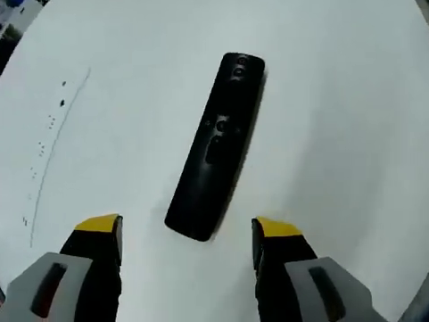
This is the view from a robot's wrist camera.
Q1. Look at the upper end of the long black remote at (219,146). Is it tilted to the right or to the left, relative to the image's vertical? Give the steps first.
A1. Ends: upper (244,53); lower (187,236)
Result: To the right

